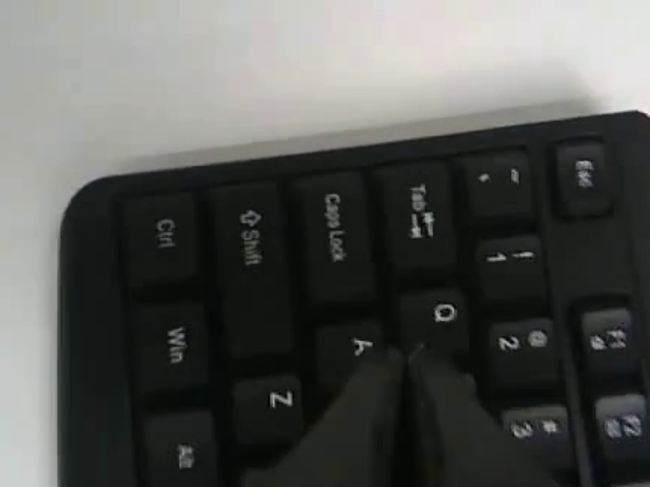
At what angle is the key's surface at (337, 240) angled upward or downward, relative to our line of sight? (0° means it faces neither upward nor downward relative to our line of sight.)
9 degrees up
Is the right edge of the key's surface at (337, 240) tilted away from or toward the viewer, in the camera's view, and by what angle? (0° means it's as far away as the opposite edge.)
3 degrees toward
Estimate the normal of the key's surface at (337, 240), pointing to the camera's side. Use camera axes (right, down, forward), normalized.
(-0.07, -0.14, -0.99)
